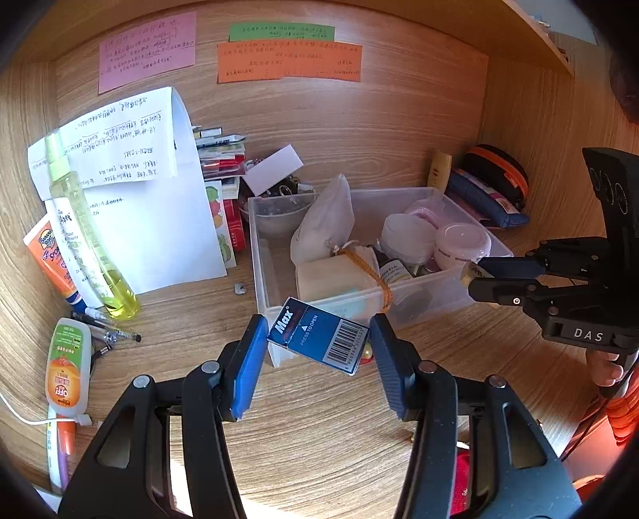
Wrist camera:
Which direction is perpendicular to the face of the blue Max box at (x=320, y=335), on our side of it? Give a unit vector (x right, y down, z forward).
x=0.02, y=-0.56, z=-0.83
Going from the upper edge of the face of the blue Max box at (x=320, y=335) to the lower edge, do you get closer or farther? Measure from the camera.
closer
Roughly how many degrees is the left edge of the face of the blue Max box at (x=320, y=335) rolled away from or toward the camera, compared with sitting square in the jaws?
0°
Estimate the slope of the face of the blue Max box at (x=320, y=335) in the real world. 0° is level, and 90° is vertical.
16°
